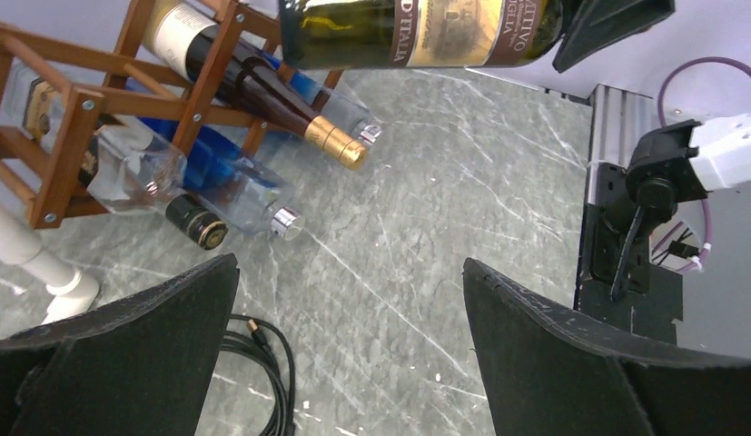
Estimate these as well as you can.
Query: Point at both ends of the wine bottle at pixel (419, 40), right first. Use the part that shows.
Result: (568, 39) and (281, 42)
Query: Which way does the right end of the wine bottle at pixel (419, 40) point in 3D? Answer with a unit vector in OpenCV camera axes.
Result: (0.99, -0.07, 0.15)
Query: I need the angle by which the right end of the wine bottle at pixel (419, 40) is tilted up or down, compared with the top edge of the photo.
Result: Up by 1°.
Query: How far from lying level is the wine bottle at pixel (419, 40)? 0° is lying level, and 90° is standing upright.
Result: 1°.
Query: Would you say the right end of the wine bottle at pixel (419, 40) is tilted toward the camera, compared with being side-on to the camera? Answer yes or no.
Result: No.
